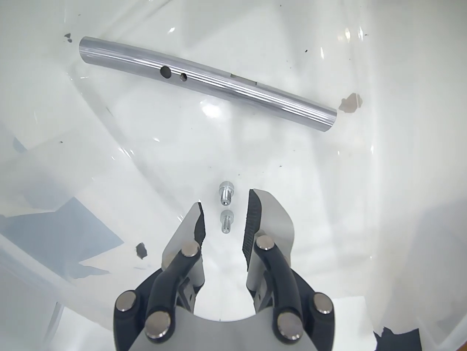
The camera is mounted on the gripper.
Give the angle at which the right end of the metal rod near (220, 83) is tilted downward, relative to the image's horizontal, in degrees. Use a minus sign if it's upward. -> 16
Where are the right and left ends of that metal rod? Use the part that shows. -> (334, 121) and (79, 47)
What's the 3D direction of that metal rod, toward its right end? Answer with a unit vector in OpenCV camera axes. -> [0.96, 0.25, 0.10]
